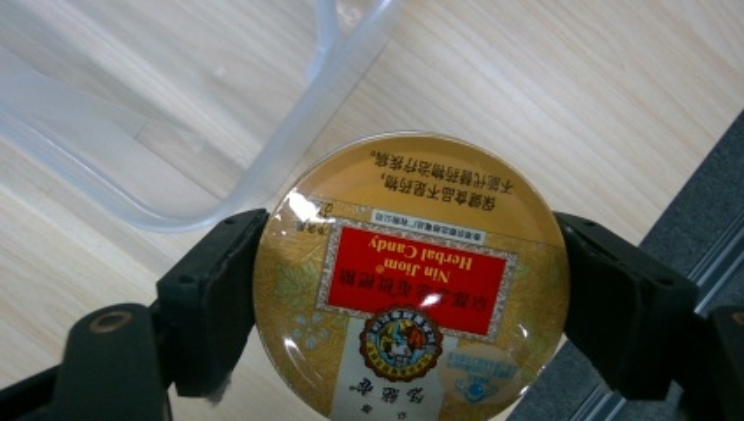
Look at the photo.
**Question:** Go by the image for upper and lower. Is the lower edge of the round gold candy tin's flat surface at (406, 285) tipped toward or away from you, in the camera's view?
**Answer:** Away.

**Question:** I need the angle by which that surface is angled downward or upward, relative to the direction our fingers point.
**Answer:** 11° up.

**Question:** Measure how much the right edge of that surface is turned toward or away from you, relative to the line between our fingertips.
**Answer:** 0°.

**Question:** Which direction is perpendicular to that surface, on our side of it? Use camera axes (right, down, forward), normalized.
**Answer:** [0.00, 0.12, -0.99]

